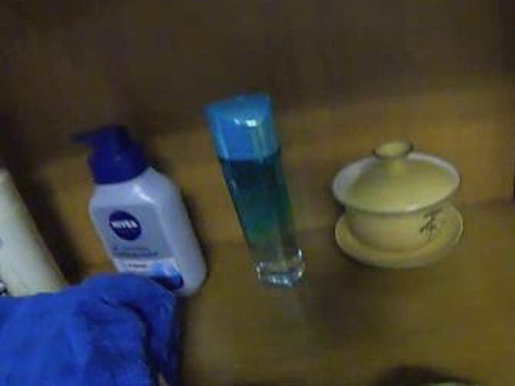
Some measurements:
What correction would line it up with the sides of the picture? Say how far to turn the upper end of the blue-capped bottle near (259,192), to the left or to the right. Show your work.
Ends: upper (236,96); lower (285,287)
Result: turn it right by 15°
